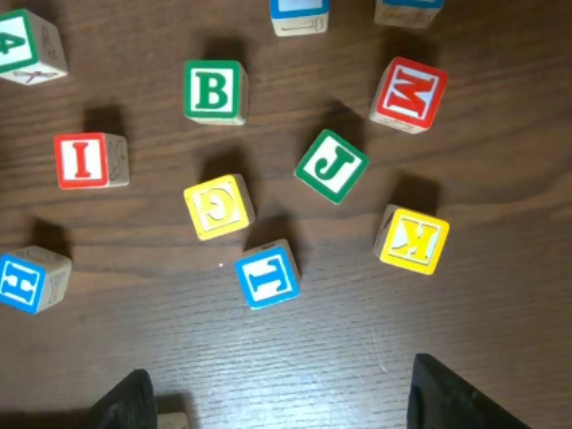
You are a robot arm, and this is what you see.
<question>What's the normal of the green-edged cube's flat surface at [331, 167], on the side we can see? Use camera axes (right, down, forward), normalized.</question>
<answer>[-0.08, 0.09, -0.99]</answer>
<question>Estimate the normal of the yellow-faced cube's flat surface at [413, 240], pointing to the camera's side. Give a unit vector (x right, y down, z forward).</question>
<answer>[-0.06, 0.09, -0.99]</answer>
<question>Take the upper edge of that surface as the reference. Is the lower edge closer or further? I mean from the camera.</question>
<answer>Further</answer>
